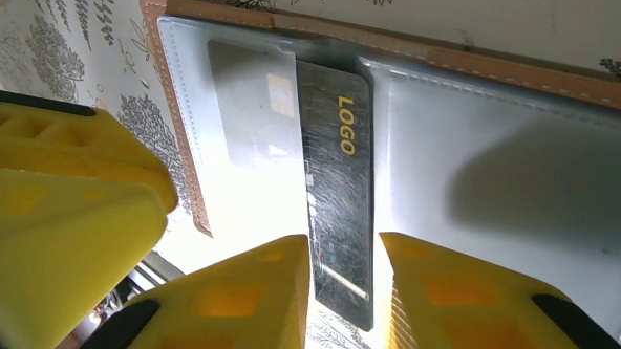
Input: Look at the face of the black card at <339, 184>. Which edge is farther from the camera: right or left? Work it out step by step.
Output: Normal (right, down, forward): x=-0.64, y=0.52, z=-0.57
Result: the left edge
